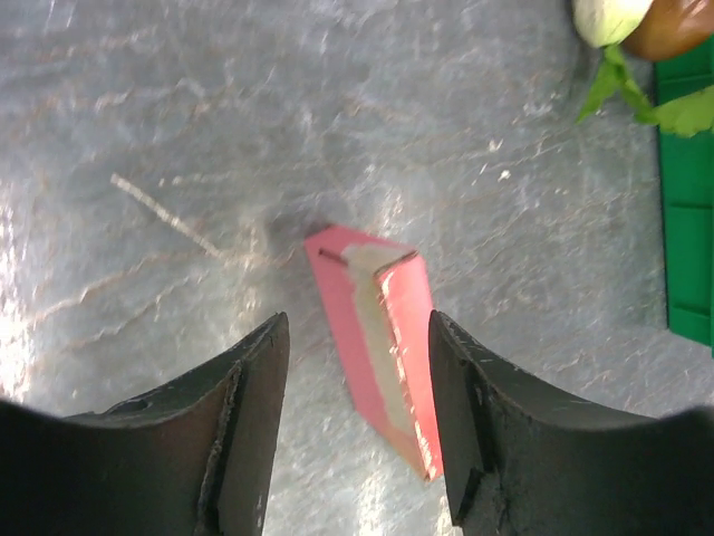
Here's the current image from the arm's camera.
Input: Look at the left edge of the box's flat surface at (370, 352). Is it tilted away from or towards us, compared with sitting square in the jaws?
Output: Away from us
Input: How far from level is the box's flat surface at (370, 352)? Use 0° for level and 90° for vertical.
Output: 89 deg
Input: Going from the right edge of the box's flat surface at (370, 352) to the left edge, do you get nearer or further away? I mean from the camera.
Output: Further away
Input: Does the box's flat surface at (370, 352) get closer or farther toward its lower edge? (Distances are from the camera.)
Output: Farther
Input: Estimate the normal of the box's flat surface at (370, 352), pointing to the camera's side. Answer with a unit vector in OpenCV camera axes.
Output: [-0.85, 0.38, -0.37]
